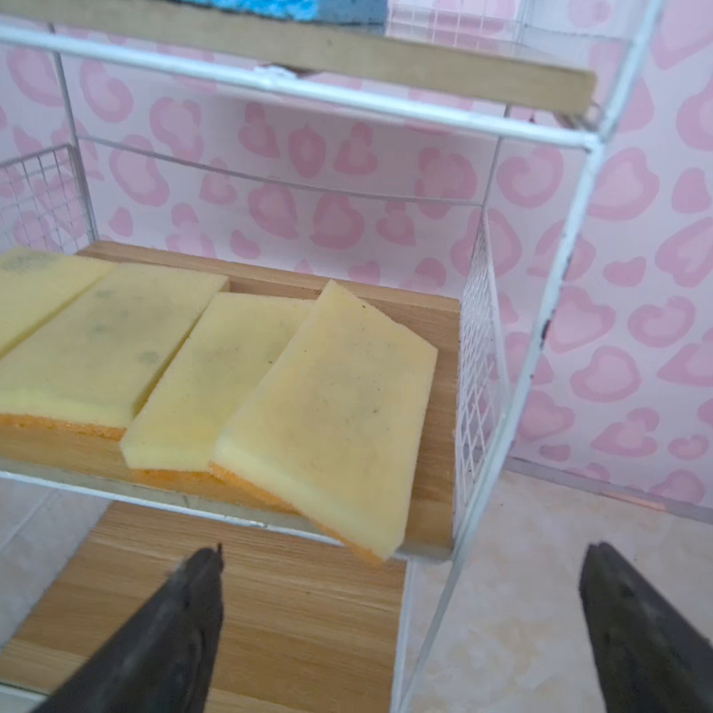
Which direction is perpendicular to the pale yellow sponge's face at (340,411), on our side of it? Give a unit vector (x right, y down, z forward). (0.41, -0.67, -0.62)
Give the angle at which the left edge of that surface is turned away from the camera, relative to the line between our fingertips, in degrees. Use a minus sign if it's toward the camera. -28
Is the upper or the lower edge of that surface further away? the upper edge
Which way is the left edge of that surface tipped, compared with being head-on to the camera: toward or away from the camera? toward the camera
